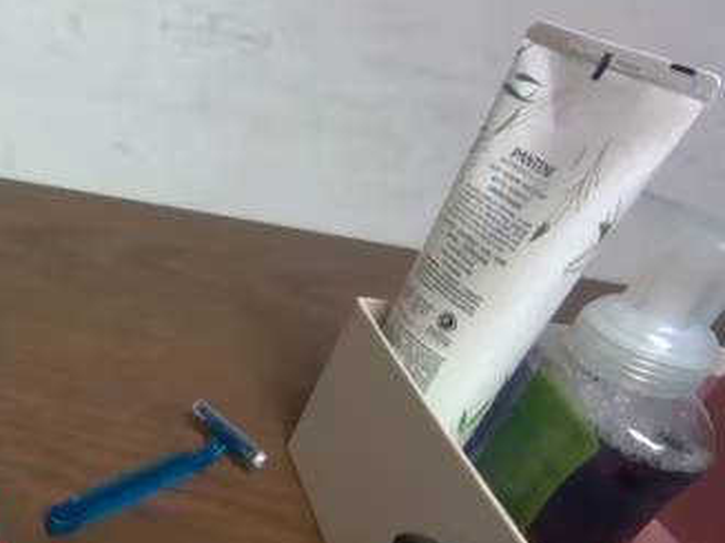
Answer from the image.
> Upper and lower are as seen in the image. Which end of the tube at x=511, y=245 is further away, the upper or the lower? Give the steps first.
Ends: lower x=408, y=414; upper x=635, y=42
Axis, upper to lower (right, down, forward): (-0.41, 0.88, 0.24)
Result: Lower
